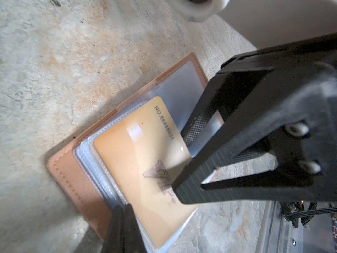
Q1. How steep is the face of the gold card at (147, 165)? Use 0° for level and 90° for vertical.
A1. 19 deg

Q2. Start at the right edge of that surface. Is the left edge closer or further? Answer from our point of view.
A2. Closer

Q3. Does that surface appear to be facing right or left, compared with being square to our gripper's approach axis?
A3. Right

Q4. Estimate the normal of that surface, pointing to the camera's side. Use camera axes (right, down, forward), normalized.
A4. x=0.57, y=0.00, z=-0.82

